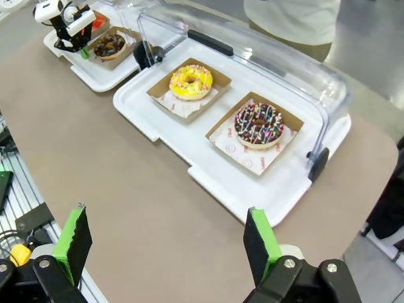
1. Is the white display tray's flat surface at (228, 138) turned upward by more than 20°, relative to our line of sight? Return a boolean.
true
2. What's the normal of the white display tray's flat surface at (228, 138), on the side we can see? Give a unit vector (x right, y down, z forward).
x=-0.13, y=-0.50, z=-0.86
